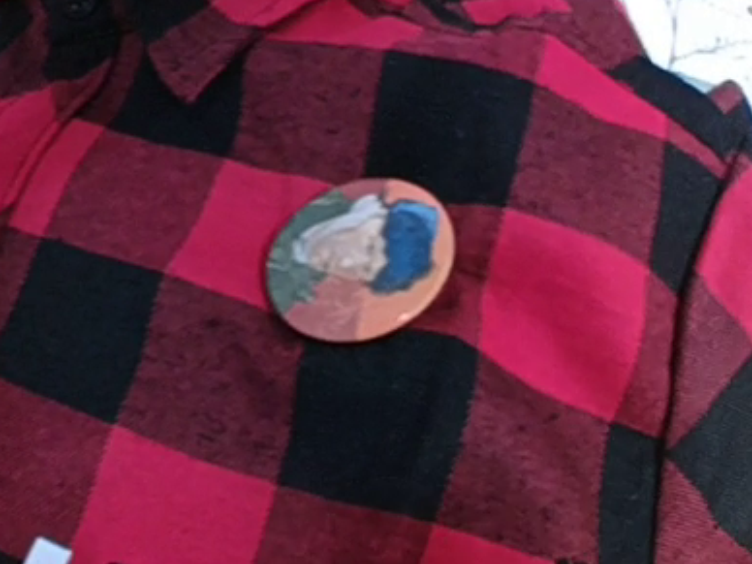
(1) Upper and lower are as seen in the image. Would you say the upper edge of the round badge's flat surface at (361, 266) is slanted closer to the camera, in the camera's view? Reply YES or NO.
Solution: NO
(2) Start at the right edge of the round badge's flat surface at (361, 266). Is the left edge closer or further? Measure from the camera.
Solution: Further
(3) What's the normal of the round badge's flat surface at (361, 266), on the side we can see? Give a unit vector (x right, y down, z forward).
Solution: [-0.23, -0.50, -0.84]
